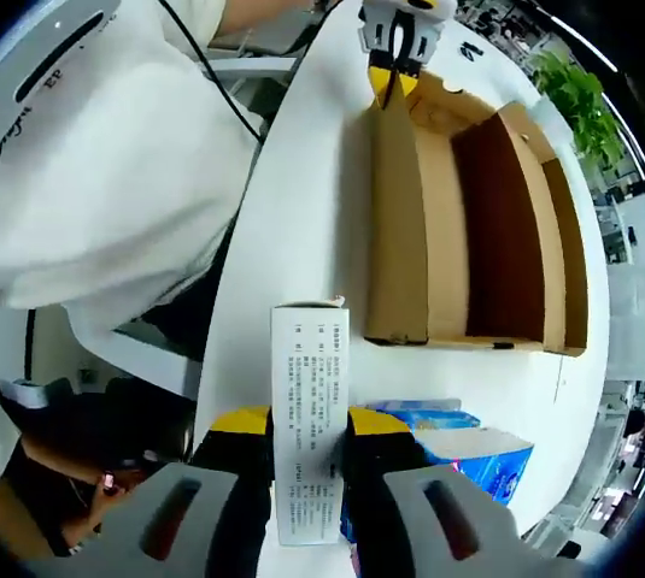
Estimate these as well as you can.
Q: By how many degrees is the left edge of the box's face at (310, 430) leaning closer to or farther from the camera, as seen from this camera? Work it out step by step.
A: Normal (right, down, forward): [0.04, -0.18, -0.98]
Result: 0°
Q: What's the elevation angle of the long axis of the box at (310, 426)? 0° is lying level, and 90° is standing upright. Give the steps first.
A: Ends: lower (307, 545); upper (311, 302)
Axis, upper to lower (right, down, forward): [0.01, 0.99, -0.16]
Up: [0.23, -0.14, -0.96]
Result: 1°
